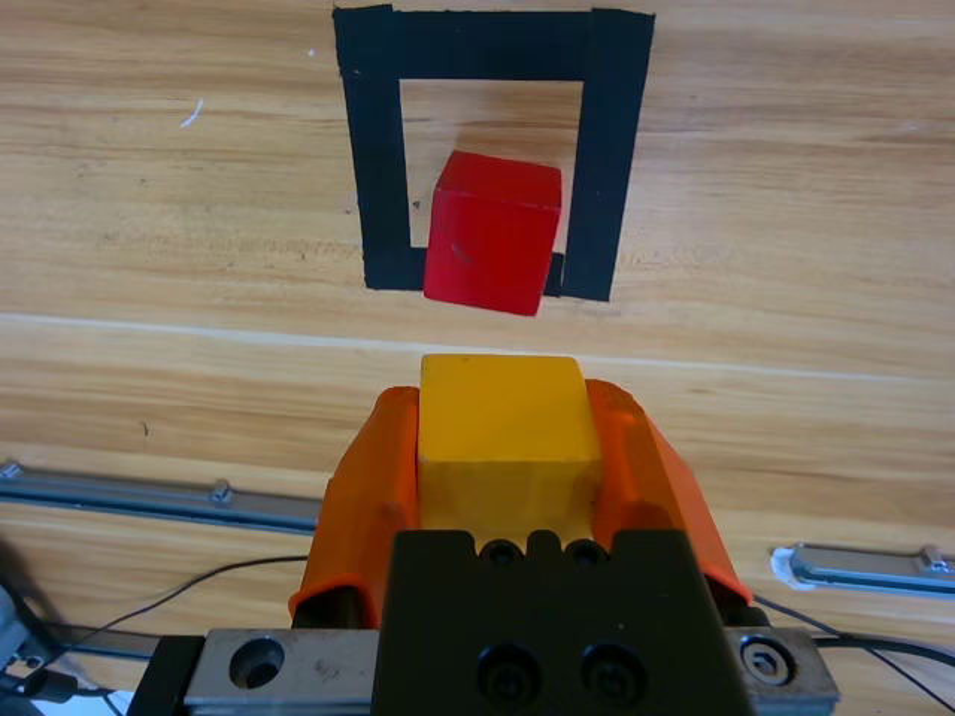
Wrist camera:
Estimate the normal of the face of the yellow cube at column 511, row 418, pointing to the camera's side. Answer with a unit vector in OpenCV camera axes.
x=0.03, y=-0.75, z=-0.66
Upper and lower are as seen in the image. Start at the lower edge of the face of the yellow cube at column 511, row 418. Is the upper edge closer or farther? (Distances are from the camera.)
farther
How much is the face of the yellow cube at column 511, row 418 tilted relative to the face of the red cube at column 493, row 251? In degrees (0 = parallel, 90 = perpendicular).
85°
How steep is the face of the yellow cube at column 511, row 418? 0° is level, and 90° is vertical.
84°
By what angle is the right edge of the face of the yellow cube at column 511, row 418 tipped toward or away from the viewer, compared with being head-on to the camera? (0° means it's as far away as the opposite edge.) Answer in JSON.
{"direction": "away", "degrees": 5}
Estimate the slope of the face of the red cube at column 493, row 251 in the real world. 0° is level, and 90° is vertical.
2°
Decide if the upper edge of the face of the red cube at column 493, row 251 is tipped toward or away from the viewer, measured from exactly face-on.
toward
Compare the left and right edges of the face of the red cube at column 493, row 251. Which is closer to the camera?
right
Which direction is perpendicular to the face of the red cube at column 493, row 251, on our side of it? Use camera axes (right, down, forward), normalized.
x=-0.16, y=0.58, z=-0.80
